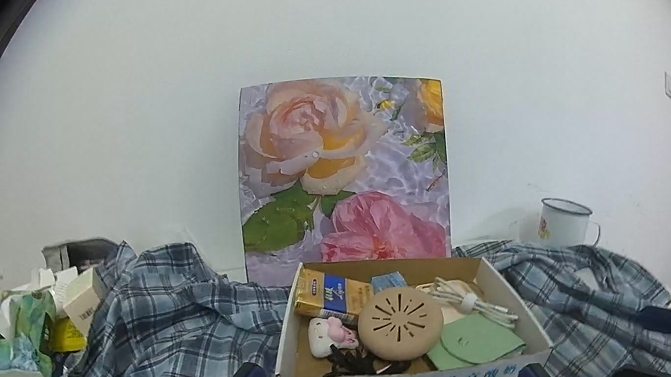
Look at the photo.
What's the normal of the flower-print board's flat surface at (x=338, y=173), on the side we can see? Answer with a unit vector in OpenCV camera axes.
[0.02, -0.10, -1.00]
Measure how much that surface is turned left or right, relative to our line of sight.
right by 2°
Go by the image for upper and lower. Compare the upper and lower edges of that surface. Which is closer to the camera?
lower
